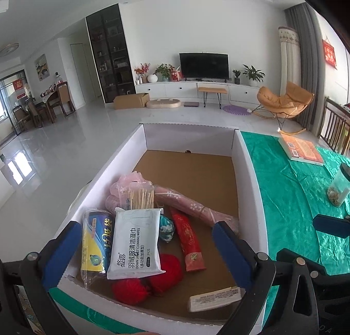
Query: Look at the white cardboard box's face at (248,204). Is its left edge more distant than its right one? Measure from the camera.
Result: yes
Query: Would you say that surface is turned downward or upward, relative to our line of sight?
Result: up
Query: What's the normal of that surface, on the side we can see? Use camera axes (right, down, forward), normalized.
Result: x=-0.98, y=-0.09, z=0.17
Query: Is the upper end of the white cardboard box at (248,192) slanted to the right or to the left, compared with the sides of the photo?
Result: left
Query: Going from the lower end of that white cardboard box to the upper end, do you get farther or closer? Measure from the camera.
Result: farther
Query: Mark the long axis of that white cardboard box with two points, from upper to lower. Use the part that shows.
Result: (232,130) and (253,256)
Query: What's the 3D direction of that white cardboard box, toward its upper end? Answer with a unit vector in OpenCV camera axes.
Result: x=0.18, y=-0.60, z=0.78
